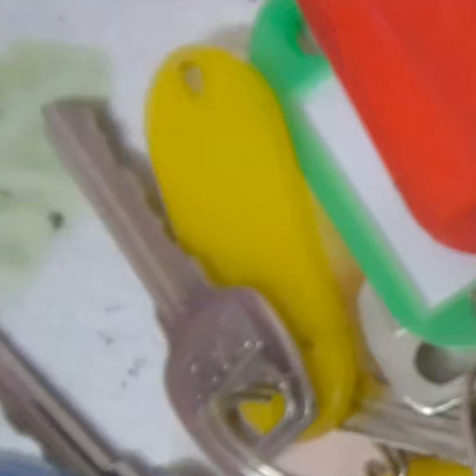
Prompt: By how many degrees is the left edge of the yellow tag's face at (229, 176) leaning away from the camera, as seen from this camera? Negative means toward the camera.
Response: 41

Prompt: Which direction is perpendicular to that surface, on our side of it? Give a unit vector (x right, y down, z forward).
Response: (-0.65, 0.00, -0.76)

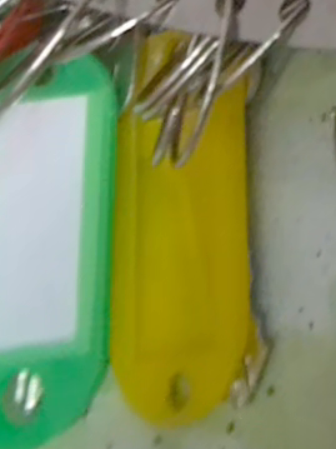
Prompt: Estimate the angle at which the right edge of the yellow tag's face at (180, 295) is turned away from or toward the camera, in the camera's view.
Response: Toward by 33°.

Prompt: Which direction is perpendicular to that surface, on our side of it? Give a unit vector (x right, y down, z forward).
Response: (-0.55, 0.08, -0.83)

